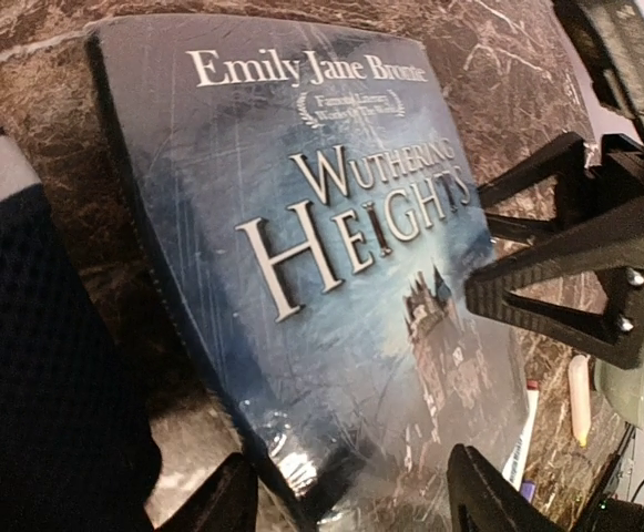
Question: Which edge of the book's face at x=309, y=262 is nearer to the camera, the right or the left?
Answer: Left.

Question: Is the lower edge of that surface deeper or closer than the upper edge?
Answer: Closer.

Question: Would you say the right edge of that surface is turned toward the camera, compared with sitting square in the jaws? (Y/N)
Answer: N

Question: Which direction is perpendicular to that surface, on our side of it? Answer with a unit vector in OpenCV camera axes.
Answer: (0.62, -0.14, -0.78)

